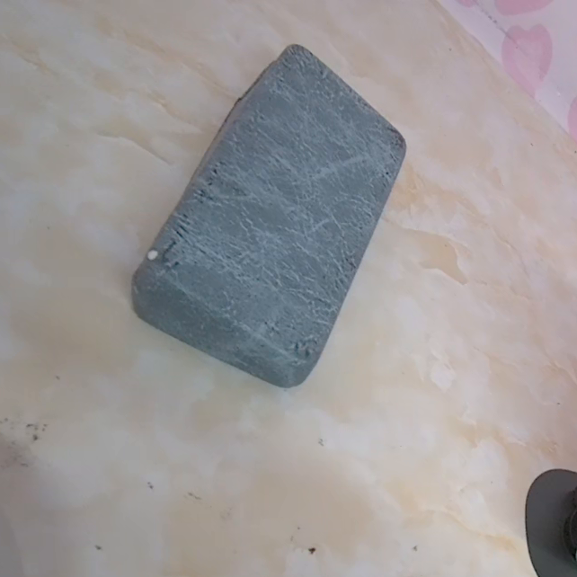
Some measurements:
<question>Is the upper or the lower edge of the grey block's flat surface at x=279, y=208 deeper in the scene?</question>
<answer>the upper edge</answer>
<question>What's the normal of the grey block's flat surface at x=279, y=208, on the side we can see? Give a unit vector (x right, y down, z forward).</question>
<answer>[0.38, -0.54, -0.75]</answer>
